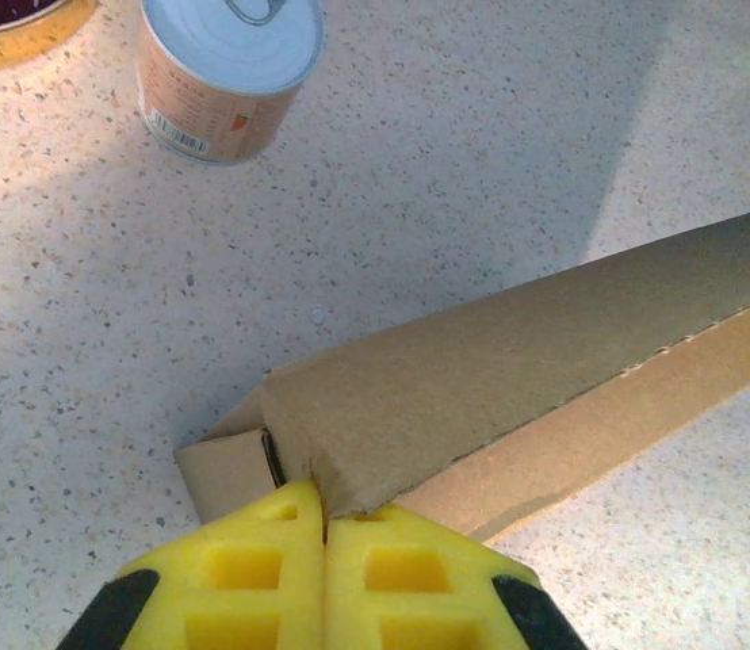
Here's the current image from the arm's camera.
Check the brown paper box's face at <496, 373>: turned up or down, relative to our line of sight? up
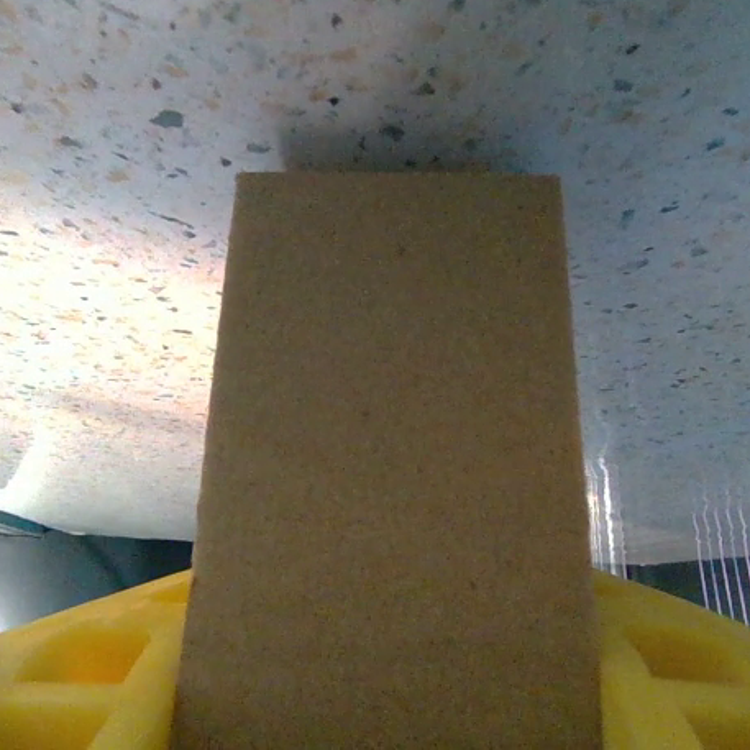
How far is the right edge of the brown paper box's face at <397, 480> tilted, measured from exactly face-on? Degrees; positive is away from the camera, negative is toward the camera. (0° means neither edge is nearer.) 3
